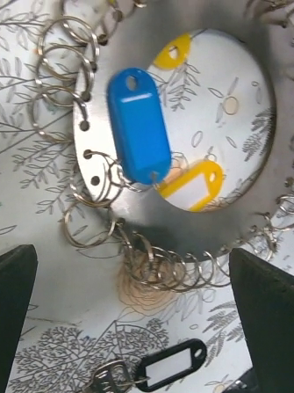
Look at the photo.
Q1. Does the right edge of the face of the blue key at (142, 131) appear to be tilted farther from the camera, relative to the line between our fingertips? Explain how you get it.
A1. Normal (right, down, forward): x=0.49, y=0.10, z=-0.87
Line between the fingertips: x=1.00, y=0.01, z=0.03
Result: yes

